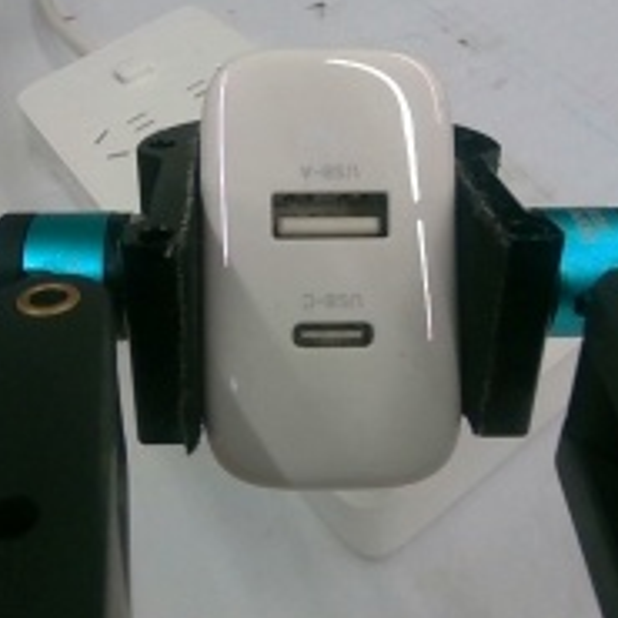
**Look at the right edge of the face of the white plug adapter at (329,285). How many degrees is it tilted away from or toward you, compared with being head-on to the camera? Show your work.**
Normal (right, down, forward): [0.04, 0.04, -1.00]
Result: 4° away from me

